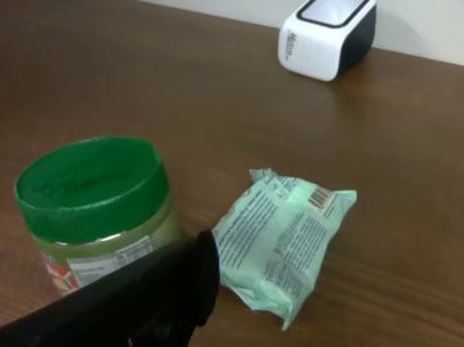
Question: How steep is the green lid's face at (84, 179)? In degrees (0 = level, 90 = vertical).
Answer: 6 degrees.

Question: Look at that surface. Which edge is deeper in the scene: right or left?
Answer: The left edge.

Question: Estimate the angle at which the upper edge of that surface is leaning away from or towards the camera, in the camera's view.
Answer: 48 degrees away from the camera.

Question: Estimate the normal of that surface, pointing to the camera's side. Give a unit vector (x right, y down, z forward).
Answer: (-0.10, -0.72, -0.69)

